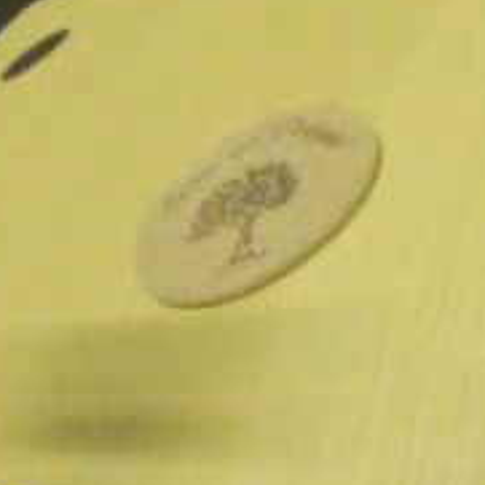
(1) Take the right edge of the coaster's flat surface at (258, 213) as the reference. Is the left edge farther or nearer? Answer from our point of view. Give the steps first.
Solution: Normal (right, down, forward): x=-0.51, y=-0.62, z=-0.60
Result: Farther.
